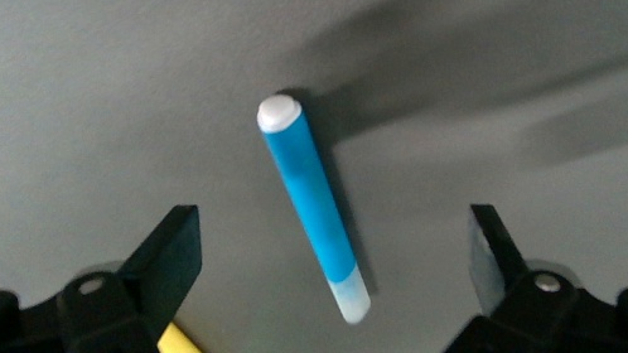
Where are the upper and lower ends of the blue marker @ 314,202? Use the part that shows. 271,96 and 362,320
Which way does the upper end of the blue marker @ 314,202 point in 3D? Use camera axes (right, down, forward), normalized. (-0.25, -0.62, -0.74)
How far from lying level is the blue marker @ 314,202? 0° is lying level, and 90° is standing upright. 2°
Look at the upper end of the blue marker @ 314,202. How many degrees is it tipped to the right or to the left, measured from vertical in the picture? left by 22°
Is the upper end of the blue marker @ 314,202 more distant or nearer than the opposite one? nearer
